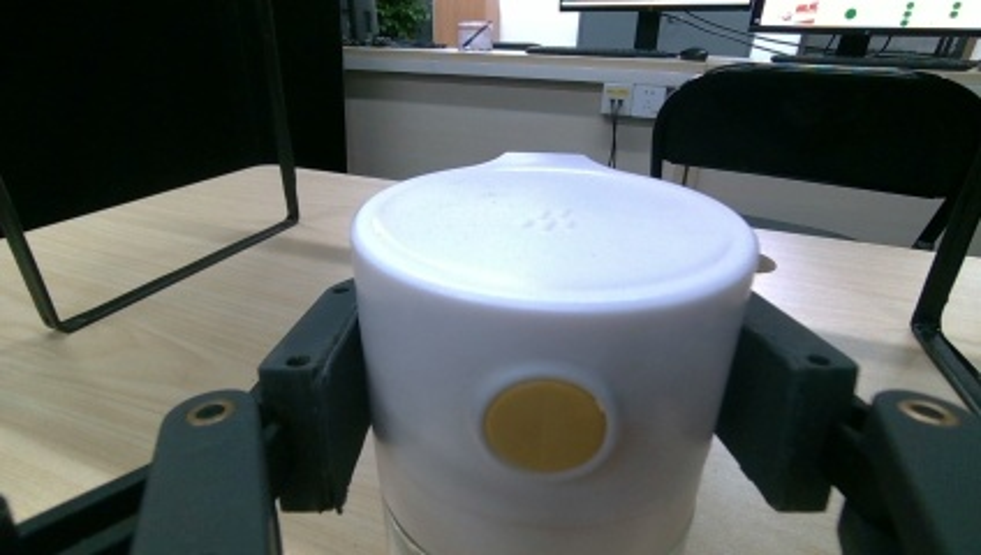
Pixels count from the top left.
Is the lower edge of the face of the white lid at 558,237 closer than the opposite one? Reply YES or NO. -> YES
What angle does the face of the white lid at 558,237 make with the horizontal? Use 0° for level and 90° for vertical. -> 3°
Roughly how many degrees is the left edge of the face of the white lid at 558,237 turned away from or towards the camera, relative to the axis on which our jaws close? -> towards by 1°
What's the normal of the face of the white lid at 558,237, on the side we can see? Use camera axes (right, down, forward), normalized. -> (0.02, -0.87, -0.50)
